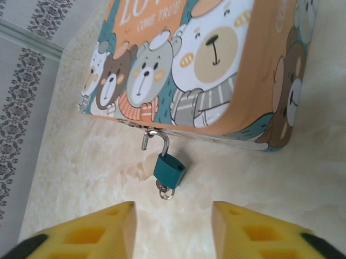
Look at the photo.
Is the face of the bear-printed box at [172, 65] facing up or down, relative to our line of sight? up
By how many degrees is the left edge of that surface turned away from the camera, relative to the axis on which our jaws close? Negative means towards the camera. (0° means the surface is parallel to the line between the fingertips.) 45
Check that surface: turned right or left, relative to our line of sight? left
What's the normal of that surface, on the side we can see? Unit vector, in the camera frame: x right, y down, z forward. (-0.71, -0.25, -0.66)
